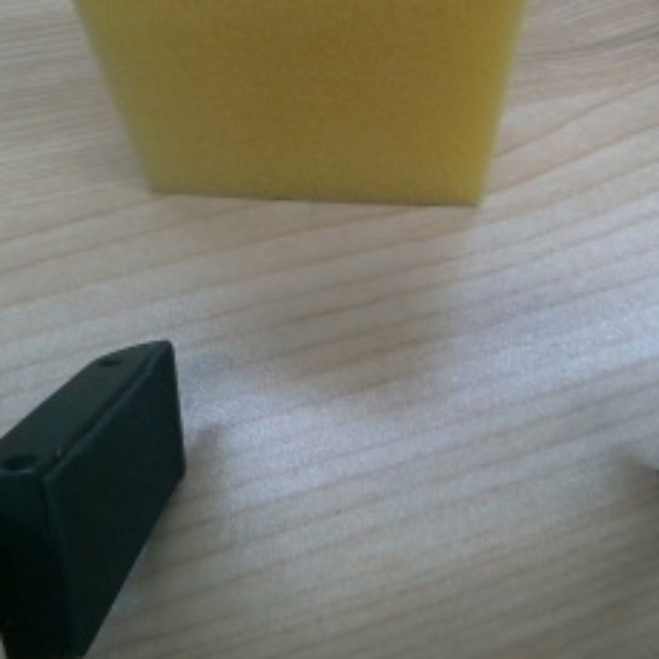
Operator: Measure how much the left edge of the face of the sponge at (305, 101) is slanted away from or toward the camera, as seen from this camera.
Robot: 8 deg away
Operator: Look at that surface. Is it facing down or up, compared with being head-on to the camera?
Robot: Down
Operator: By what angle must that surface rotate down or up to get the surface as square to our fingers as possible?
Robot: Turn it 43 deg up
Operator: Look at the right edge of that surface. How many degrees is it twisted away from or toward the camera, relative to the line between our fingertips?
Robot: 3 deg toward
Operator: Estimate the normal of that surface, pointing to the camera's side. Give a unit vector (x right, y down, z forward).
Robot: (-0.08, 0.86, -0.51)
